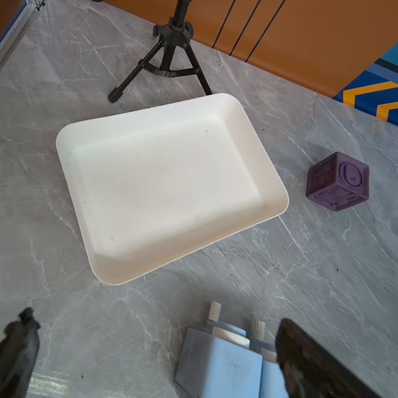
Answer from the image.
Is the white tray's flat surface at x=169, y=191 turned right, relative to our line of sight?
yes

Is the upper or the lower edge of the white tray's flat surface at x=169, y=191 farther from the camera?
upper

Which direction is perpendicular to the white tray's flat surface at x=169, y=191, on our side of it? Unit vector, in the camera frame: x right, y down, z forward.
(0.35, -0.34, -0.88)

